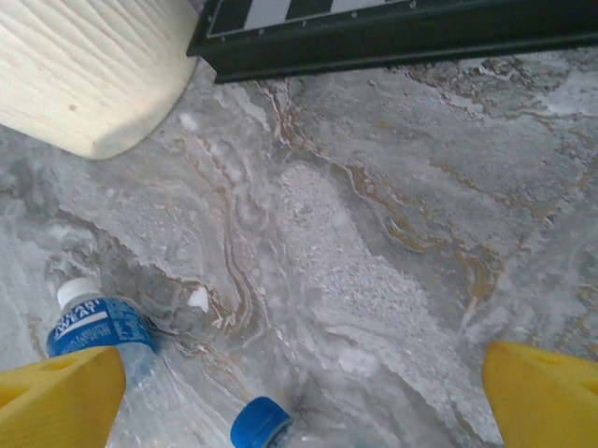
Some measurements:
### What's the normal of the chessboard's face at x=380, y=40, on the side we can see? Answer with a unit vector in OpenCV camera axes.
x=-0.23, y=0.96, z=-0.18

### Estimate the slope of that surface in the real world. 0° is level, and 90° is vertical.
88°

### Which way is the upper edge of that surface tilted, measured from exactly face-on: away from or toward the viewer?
toward the viewer

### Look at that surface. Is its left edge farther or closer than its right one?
farther

